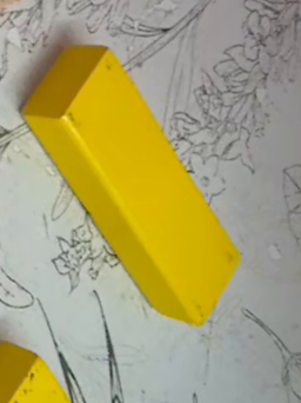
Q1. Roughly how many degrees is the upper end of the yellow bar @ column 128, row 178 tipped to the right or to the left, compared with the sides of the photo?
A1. 30° left

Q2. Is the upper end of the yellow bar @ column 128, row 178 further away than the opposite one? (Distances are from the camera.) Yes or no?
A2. no

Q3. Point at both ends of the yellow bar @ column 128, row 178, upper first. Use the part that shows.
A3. column 55, row 53 and column 211, row 321

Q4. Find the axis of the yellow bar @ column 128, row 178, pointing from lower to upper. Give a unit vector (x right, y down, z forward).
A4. [-0.34, -0.69, -0.64]

